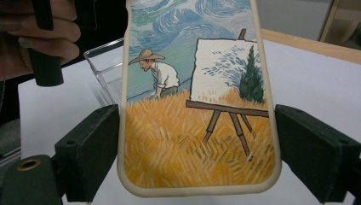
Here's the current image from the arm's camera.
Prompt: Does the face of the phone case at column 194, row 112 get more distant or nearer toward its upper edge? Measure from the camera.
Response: More distant

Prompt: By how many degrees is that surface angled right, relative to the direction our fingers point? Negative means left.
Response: -3

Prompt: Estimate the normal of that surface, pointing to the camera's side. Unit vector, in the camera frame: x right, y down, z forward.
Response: [-0.04, -0.29, -0.96]

